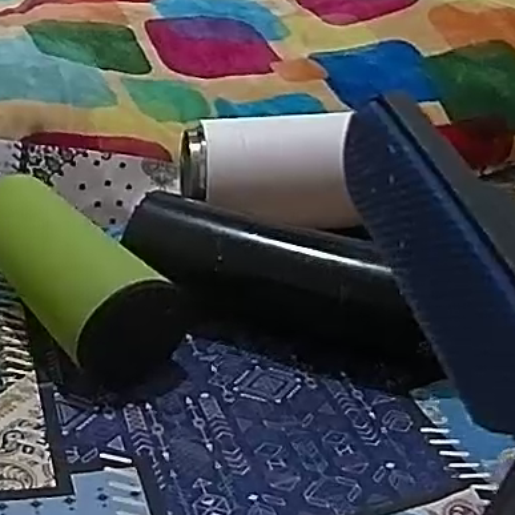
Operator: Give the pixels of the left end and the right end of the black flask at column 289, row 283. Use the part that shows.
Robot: column 133, row 213 and column 446, row 344
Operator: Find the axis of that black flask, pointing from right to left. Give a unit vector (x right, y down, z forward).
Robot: x=-0.87, y=-0.40, z=0.28
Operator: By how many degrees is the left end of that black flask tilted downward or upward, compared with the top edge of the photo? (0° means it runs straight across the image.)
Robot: Up by 23 degrees
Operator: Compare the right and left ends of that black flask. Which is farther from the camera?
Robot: Left
